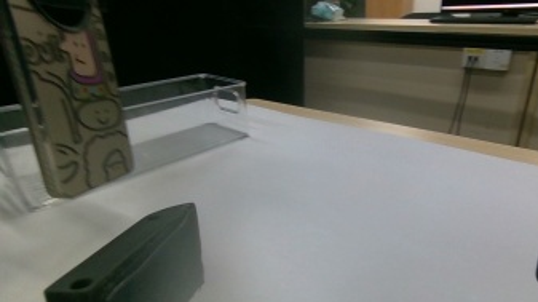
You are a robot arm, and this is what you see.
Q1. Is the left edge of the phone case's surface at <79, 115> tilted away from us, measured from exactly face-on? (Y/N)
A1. N

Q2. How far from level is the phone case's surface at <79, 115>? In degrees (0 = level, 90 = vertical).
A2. 89°.

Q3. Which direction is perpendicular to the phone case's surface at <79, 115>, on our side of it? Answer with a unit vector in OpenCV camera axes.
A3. x=0.96, y=-0.02, z=-0.29

